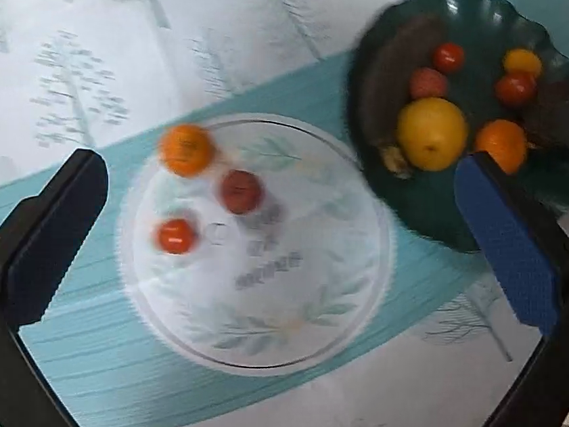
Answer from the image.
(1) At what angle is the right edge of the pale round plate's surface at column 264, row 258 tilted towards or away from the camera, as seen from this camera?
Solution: 1° away.
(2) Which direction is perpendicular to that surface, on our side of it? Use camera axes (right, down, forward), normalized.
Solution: [0.06, -0.14, -0.99]
